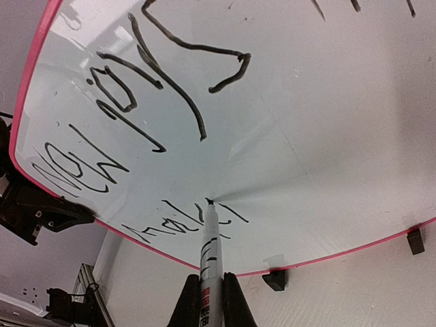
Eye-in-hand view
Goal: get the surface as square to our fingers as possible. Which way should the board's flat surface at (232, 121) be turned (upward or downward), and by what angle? turn it upward by 22 deg
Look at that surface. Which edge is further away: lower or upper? the lower edge
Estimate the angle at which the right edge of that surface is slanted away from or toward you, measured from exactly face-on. toward me by 4 deg
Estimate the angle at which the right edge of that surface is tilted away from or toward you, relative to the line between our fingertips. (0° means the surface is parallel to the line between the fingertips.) toward me by 7 deg
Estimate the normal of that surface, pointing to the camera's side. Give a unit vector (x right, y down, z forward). (-0.10, 0.74, -0.66)
